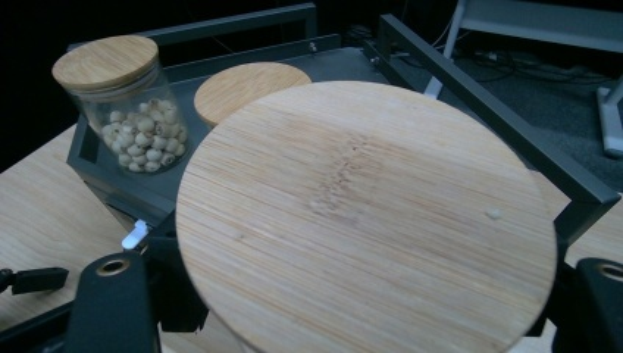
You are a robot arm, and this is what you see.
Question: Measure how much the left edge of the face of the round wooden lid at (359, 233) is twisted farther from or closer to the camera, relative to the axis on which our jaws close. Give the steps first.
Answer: Normal (right, down, forward): [-0.01, -0.61, -0.79]
Line between the fingertips: [1.00, 0.01, 0.01]
Result: Farther by 1°

